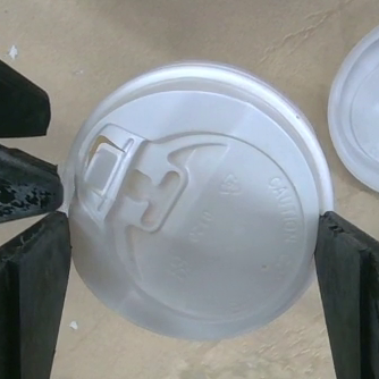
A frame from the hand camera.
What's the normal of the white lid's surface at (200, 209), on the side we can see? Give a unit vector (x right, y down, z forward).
(-0.07, 0.27, -0.96)

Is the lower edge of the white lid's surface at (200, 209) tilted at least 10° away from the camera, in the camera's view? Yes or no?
Yes.

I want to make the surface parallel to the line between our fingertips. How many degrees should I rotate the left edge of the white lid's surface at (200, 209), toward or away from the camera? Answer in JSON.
{"turn": "toward", "degrees": 3}

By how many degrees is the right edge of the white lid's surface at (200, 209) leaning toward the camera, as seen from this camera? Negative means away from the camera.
3

